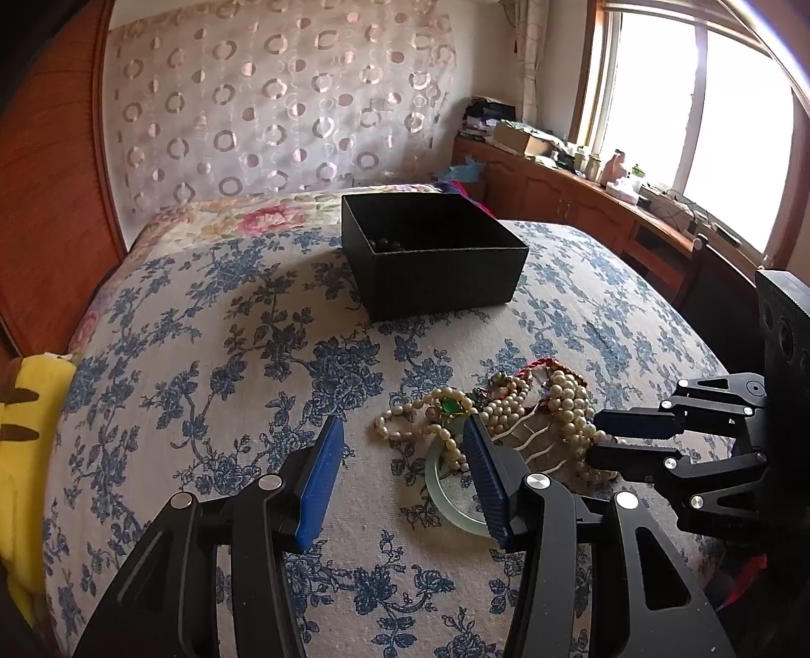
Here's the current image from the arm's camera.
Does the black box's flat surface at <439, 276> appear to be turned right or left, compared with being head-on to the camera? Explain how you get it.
Normal (right, down, forward): [0.32, 0.66, -0.68]
Result: Right.
